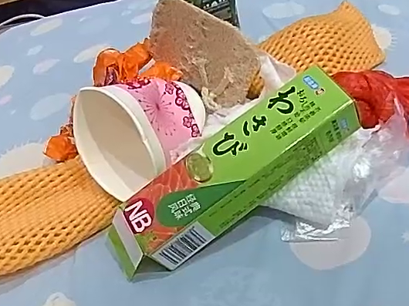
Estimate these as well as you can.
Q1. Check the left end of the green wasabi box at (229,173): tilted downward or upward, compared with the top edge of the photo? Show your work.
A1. Ends: left (119,266); right (340,83)
Result: Down

